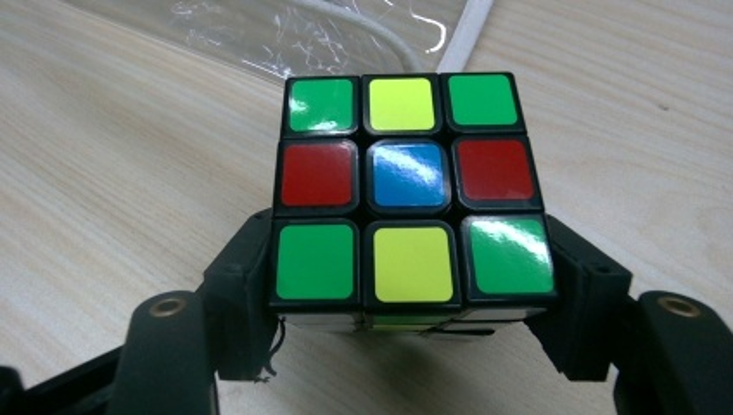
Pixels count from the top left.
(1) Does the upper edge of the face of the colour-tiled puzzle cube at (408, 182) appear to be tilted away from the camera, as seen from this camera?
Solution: yes
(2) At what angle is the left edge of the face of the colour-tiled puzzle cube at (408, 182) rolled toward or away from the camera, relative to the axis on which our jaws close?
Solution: 2 degrees away
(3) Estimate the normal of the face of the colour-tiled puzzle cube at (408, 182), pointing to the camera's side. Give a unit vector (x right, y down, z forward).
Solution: [-0.03, -0.35, -0.94]
